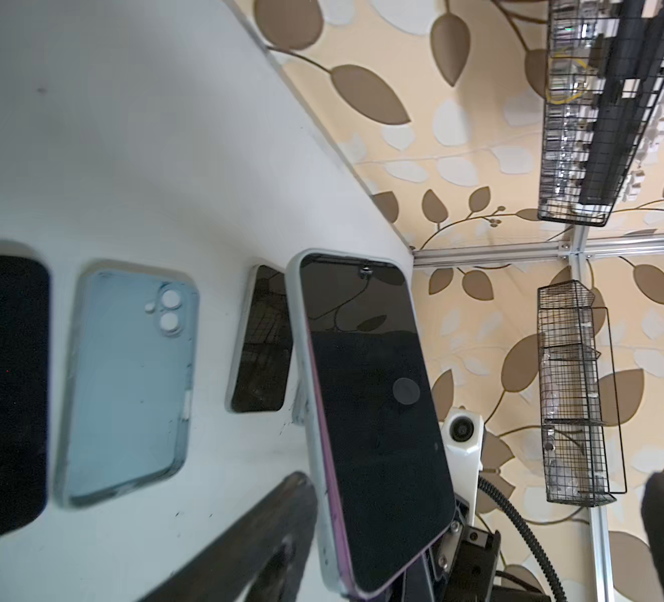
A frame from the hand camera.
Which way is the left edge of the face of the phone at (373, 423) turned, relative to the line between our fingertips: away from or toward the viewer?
toward the viewer
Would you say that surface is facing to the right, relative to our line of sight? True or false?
true
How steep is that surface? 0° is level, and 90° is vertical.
28 deg
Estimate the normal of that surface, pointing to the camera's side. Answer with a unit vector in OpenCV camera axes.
(0.52, -0.32, -0.80)
